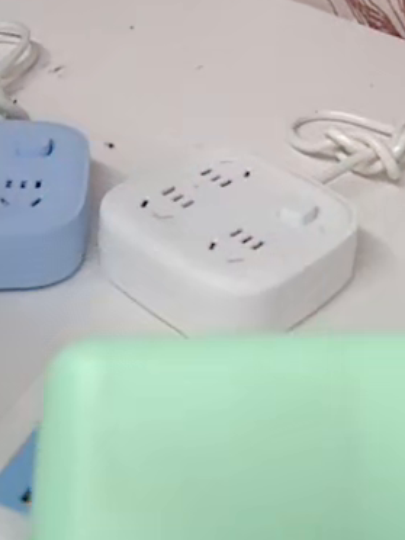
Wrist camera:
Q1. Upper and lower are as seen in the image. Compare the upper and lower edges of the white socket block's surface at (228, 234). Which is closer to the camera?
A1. the lower edge

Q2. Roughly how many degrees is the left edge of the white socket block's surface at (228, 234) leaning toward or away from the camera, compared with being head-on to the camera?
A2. toward the camera by 7 deg

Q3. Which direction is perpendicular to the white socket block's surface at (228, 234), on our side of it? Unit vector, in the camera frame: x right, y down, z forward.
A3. (0.05, -0.81, -0.58)

